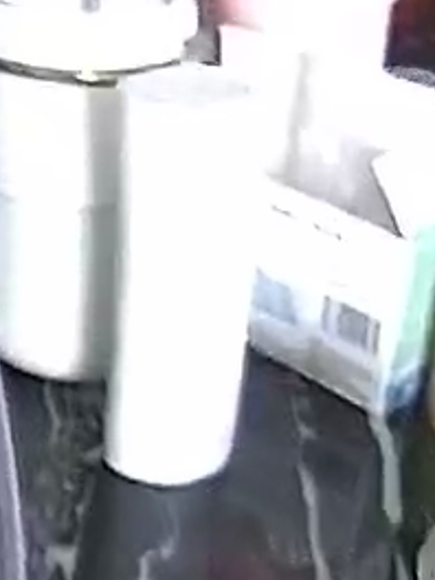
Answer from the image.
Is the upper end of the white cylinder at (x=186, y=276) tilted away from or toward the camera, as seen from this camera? Toward
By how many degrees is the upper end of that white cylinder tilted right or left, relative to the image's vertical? 6 deg right
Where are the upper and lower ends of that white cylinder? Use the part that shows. (x=201, y=65) and (x=158, y=486)
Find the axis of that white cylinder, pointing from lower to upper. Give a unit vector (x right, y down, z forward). x=0.14, y=-0.90, z=-0.40
